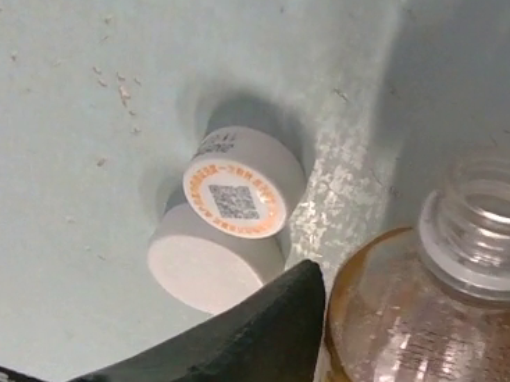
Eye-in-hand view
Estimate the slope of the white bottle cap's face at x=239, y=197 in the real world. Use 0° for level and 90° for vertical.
1°
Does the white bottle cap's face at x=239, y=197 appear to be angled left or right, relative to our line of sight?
Left
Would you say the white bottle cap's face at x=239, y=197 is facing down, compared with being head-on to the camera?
Yes
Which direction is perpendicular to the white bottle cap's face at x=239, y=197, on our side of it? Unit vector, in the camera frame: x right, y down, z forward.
[-0.35, 0.64, -0.68]
